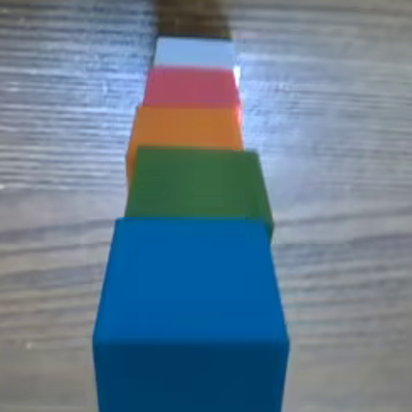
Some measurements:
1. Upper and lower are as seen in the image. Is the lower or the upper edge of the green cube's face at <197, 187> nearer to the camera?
lower
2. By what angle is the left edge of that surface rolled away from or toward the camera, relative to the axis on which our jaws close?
2° toward
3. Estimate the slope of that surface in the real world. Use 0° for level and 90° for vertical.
86°
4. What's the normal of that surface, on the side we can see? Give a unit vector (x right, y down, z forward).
x=0.06, y=-0.79, z=-0.60
